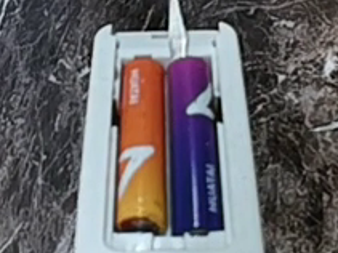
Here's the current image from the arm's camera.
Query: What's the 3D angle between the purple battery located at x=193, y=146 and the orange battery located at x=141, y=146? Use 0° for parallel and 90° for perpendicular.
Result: 2 degrees
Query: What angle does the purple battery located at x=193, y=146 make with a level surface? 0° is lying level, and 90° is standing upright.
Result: 5 degrees
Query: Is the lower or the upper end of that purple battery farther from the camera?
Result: upper
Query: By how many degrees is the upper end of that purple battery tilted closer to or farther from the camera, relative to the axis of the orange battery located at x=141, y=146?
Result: 1 degree closer
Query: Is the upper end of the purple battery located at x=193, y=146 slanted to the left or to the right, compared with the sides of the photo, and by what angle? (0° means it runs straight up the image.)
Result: 4 degrees left
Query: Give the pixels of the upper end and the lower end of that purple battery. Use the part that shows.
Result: x=187, y=59 and x=199, y=233
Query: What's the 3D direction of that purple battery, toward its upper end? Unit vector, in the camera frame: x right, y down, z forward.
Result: (-0.03, -0.78, 0.62)
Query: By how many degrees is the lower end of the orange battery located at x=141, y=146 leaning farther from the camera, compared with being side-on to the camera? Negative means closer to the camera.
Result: -39
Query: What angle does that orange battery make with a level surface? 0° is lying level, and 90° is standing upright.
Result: 6 degrees
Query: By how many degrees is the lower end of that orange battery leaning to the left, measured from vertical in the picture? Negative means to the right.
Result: 0
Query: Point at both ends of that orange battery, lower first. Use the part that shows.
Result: x=142, y=232 and x=141, y=60
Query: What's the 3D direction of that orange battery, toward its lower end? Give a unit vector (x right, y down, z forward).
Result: (0.03, 0.77, -0.64)
